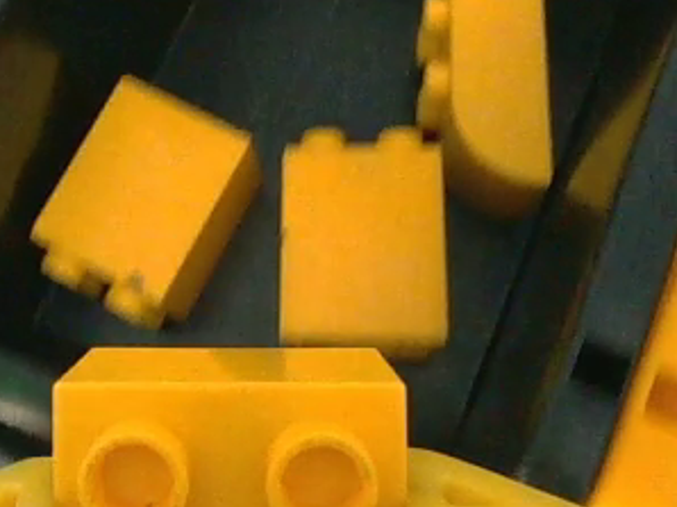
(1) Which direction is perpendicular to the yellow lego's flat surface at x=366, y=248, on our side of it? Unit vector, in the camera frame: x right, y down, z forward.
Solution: [-0.02, -0.20, -0.98]
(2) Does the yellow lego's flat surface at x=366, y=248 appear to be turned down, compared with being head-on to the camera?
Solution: No
